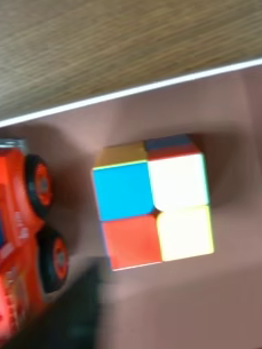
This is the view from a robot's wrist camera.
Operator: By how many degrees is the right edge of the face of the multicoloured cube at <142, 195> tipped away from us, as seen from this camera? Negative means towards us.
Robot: 0
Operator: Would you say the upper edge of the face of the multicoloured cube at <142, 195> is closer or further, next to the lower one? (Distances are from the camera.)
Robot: closer
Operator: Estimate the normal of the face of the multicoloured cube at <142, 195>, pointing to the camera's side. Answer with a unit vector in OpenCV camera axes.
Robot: (-0.04, 0.25, -0.97)
